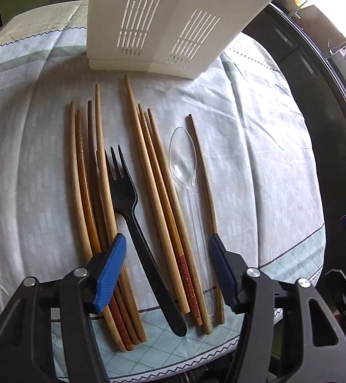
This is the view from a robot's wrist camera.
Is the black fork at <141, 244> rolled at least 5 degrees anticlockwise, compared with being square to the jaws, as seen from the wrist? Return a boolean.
true
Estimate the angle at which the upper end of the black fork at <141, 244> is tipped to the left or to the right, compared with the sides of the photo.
21 degrees left
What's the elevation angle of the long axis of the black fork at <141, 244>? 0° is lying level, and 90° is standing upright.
1 degree
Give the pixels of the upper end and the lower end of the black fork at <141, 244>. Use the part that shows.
<109, 148> and <181, 336>
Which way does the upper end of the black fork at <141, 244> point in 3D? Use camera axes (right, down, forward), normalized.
x=-0.33, y=-0.94, z=0.04
